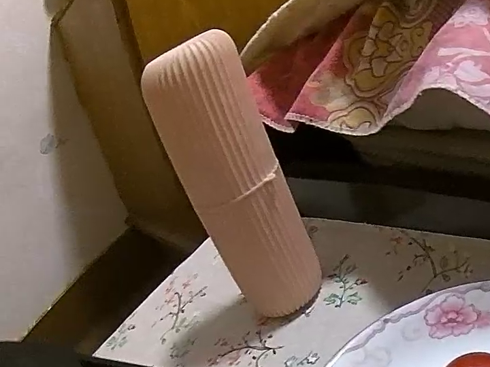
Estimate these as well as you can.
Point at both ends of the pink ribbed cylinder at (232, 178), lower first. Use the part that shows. (297, 309) and (180, 44)
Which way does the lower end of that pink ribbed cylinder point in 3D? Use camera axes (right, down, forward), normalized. [0.42, 0.84, 0.33]
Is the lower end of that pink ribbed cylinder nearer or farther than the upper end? Farther
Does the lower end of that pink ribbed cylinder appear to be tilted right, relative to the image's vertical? Yes
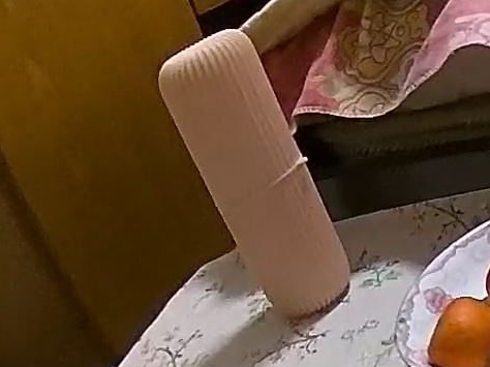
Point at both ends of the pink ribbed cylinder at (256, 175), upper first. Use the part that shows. (196, 43) and (322, 309)
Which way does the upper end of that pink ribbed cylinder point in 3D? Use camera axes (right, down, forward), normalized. [-0.44, -0.85, -0.29]
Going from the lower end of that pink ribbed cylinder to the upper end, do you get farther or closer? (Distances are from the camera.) Closer
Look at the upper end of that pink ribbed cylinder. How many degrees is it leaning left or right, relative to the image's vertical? Left by 25°
